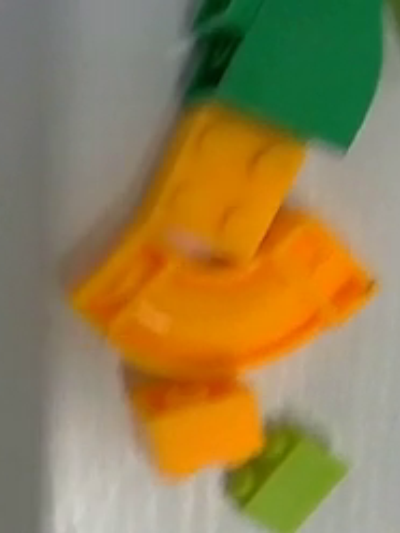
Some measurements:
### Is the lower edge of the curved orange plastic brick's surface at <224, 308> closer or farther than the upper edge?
farther

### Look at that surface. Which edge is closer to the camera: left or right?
left

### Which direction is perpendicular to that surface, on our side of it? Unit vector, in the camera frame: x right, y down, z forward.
[0.35, 0.22, -0.91]

